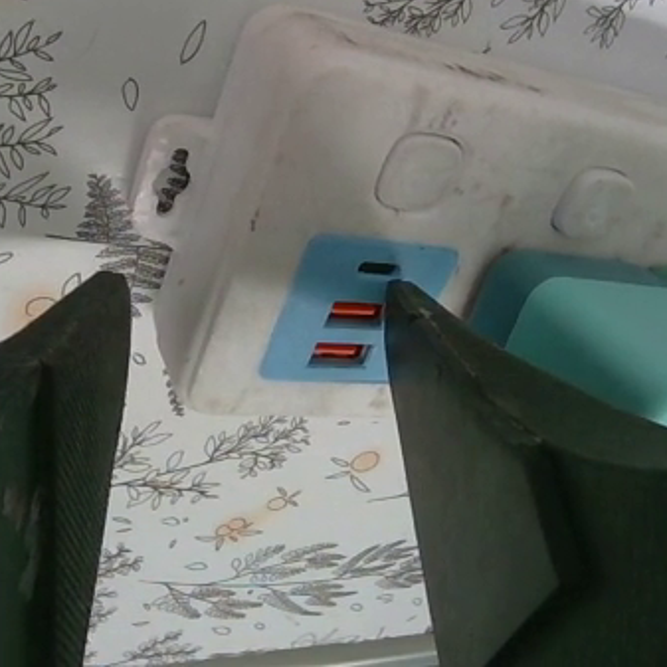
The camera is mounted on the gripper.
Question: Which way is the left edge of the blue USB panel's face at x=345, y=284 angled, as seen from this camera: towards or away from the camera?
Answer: towards the camera

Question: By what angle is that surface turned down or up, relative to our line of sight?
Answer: 38° down

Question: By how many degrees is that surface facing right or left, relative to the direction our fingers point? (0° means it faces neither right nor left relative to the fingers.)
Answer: 16° right

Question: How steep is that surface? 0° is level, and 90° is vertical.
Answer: 2°

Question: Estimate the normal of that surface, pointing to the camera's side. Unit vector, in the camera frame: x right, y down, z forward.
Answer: x=0.33, y=0.63, z=-0.70

